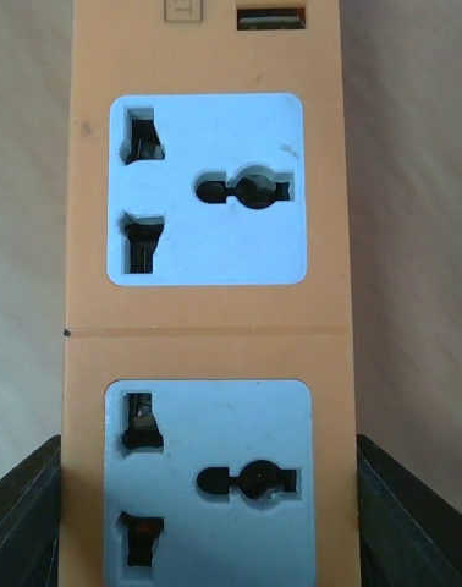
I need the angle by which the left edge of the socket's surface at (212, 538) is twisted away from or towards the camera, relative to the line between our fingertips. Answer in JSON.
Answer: {"direction": "none", "degrees": 0}
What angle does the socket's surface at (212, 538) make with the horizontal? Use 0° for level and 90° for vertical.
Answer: 1 deg
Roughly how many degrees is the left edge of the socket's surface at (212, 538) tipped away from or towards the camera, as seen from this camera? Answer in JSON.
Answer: {"direction": "none", "degrees": 0}
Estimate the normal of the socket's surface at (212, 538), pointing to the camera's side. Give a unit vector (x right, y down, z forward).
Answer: (0.04, -0.11, -0.99)
